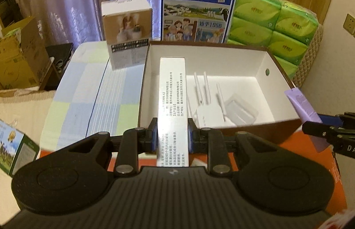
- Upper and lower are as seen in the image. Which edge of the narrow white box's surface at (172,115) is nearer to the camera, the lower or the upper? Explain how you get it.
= Normal (right, down, forward): [0.03, -0.34, -0.94]
Result: lower
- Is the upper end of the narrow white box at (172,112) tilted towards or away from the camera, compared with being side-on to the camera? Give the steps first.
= Ends: upper (172,57); lower (172,167)
Axis, lower to upper (right, down, forward): [-0.02, -0.94, 0.34]
Result: away
